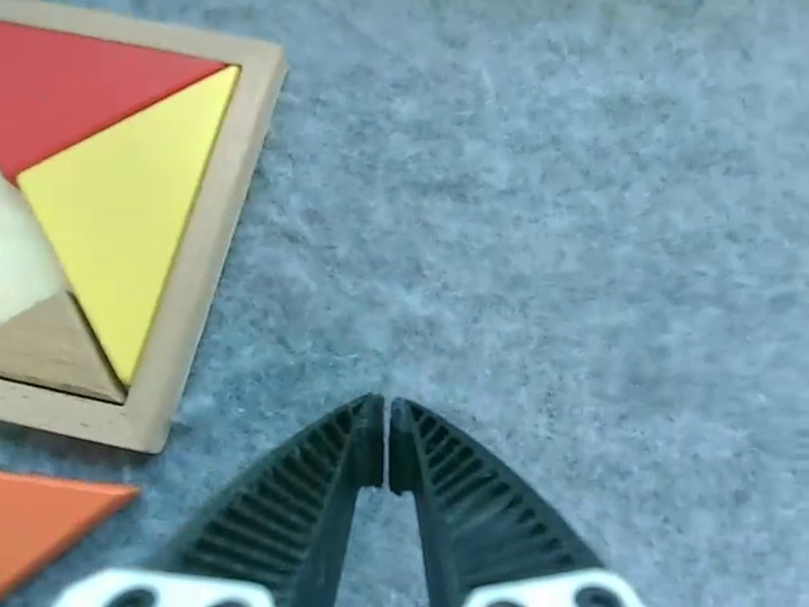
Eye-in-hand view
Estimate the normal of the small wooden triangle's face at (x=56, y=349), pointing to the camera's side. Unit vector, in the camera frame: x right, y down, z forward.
(-0.04, -0.28, -0.96)
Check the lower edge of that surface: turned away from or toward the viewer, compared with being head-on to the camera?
Toward the viewer
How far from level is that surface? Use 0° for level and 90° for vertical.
3 deg
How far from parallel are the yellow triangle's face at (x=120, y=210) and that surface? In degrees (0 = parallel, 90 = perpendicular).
2 deg
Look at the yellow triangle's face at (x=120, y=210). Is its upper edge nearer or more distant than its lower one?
More distant
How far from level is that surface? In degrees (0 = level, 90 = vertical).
1 deg
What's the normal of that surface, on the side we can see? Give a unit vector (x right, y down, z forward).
(-0.01, -0.29, -0.96)
